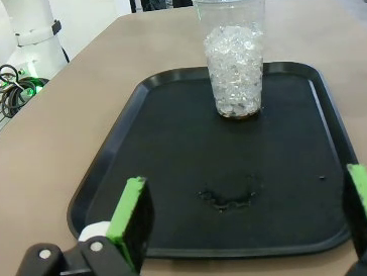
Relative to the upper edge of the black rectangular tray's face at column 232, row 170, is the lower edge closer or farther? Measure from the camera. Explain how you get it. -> Normal (right, down, forward): x=-0.18, y=-0.81, z=-0.55
Result: closer
